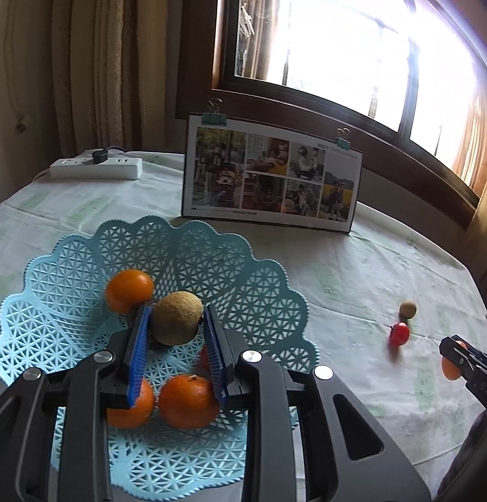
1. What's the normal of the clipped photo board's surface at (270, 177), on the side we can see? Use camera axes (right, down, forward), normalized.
(0.25, 0.39, -0.89)
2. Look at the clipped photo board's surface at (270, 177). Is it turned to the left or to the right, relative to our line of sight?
right
